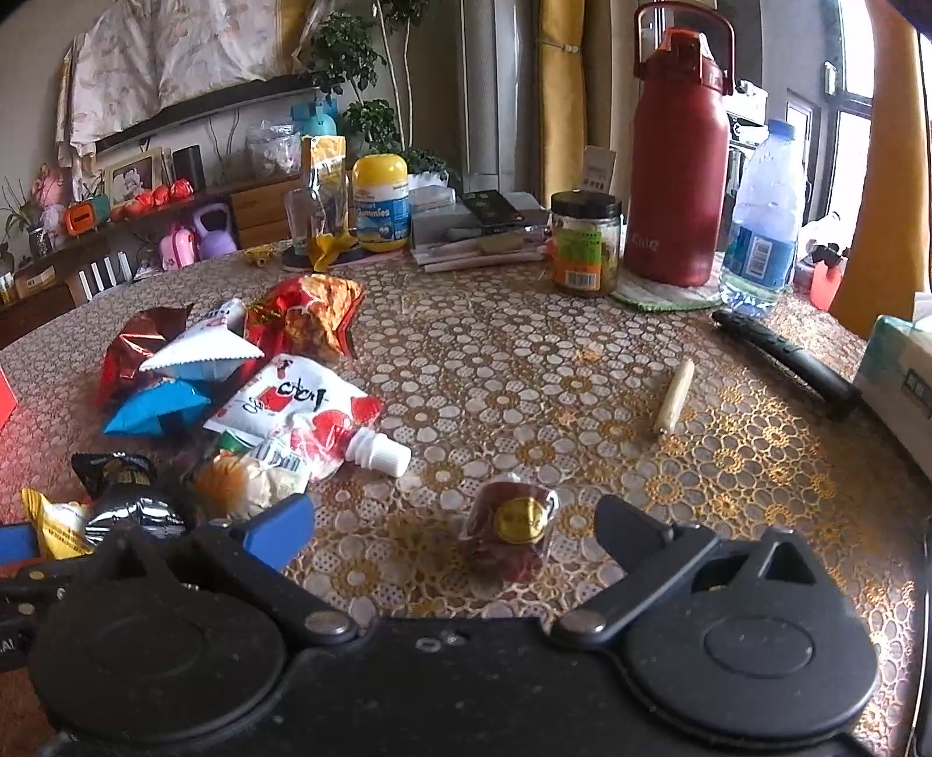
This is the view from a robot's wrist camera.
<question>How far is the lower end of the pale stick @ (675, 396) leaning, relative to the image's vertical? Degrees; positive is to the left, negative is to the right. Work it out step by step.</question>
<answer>Ends: lower (661, 435); upper (688, 357)
Result: 19</answer>
